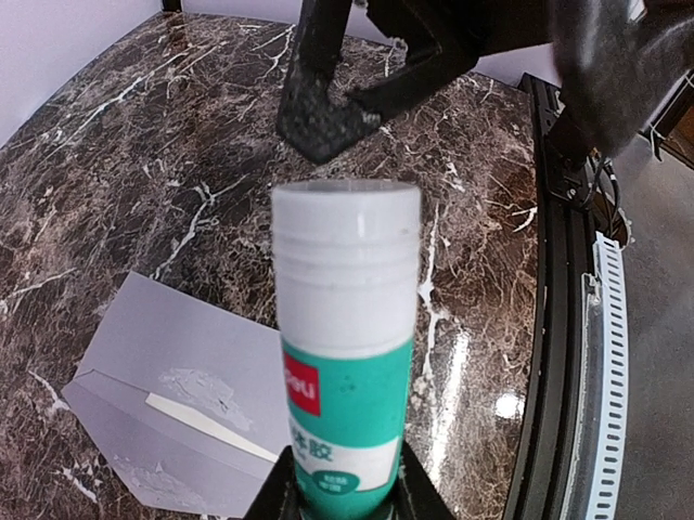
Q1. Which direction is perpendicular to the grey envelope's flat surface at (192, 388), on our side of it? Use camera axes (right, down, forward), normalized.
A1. (0.11, -0.50, -0.86)

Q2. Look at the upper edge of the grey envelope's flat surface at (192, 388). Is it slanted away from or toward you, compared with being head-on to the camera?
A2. Away

